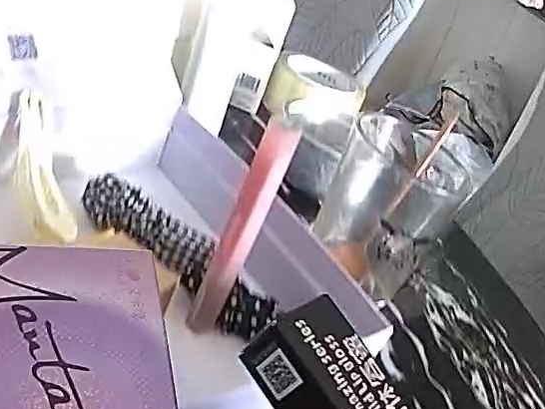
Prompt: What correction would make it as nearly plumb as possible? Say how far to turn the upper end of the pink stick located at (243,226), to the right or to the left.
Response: 0°

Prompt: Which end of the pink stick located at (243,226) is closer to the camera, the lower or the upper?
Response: upper

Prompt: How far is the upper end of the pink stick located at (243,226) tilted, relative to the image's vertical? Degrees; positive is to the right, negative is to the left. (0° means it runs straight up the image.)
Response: 24

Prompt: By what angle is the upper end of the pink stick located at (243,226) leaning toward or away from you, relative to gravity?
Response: 0°

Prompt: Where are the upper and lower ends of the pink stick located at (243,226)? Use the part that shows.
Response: (288,119) and (195,332)

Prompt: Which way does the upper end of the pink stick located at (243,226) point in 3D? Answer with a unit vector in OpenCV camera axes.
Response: (0.37, -0.79, -0.50)

